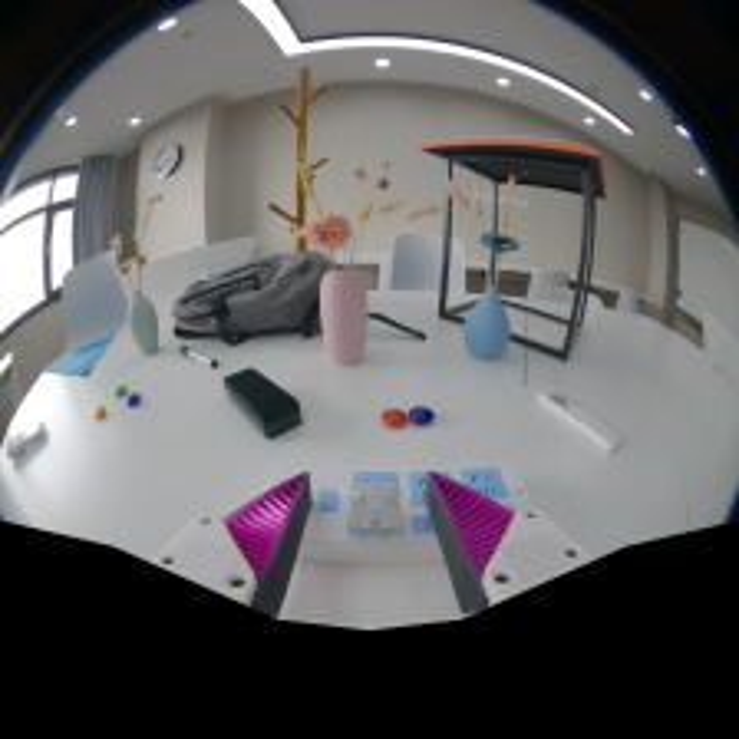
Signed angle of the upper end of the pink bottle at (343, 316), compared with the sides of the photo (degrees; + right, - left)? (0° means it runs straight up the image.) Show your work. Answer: Ends: upper (341, 268); lower (346, 364)
Result: -3
